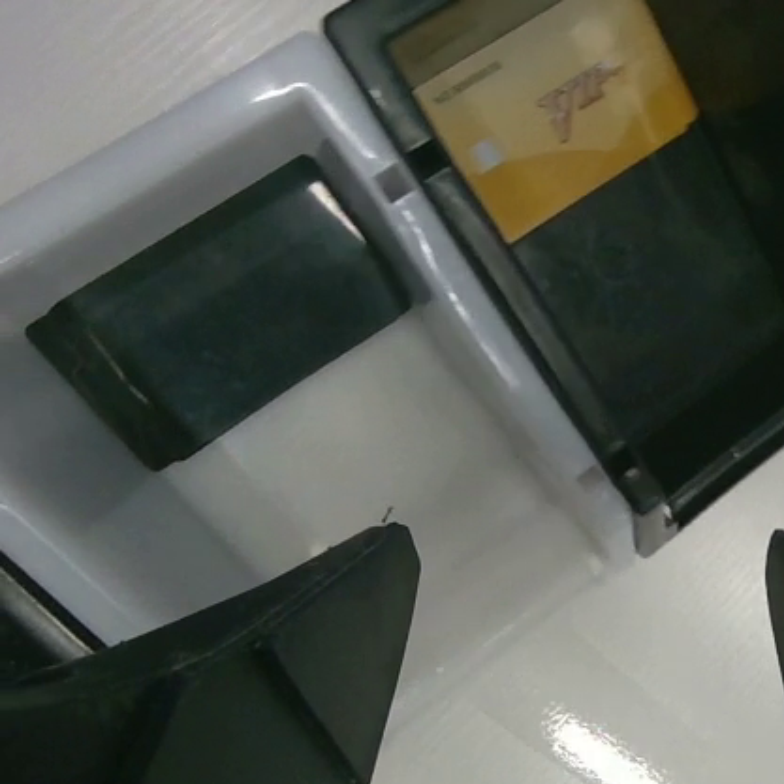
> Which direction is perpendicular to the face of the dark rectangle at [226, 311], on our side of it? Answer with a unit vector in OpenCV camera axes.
(0.04, 0.22, -0.97)
